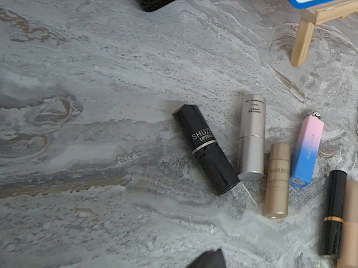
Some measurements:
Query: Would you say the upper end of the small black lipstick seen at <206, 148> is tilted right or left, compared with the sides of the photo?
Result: left
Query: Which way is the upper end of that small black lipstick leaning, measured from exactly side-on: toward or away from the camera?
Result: away
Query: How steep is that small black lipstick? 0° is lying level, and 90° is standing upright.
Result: 1°
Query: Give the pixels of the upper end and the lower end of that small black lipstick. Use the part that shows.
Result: <181, 105> and <229, 189>
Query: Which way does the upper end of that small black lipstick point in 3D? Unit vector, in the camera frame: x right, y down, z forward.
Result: x=-0.46, y=-0.85, z=0.26
